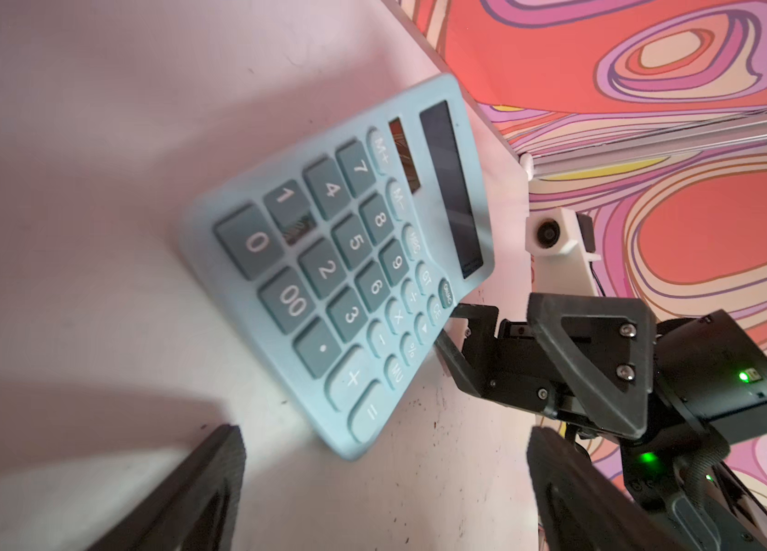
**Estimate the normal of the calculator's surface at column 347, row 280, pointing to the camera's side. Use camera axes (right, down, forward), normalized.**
x=0.73, y=0.08, z=-0.68

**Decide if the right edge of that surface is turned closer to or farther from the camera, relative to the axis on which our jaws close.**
Farther.

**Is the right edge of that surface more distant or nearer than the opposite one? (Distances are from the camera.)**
More distant.

